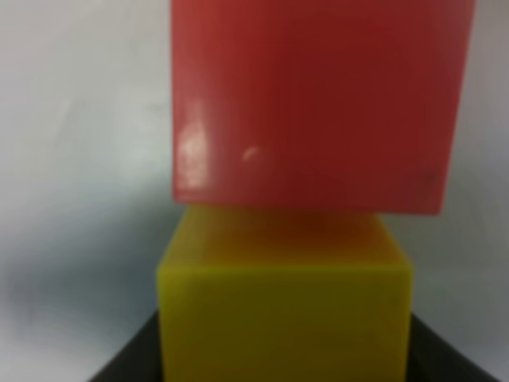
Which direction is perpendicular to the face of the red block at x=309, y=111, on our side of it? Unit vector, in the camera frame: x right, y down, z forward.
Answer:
x=-0.02, y=0.21, z=-0.98
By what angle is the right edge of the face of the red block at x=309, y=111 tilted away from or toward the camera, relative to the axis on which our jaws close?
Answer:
2 deg toward
